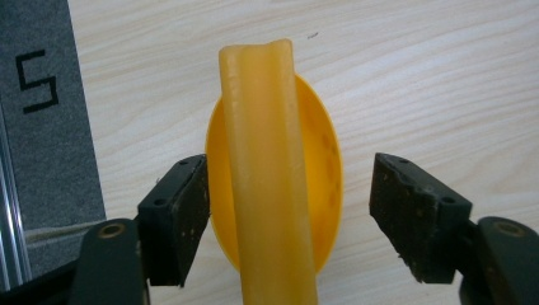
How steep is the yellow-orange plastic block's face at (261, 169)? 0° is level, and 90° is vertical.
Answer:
4 degrees
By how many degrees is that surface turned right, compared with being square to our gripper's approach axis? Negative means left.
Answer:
-2
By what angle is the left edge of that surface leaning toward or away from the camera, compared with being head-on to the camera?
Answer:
away by 3 degrees
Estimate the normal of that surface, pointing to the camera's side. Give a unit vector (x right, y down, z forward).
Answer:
(-0.03, -0.04, -1.00)
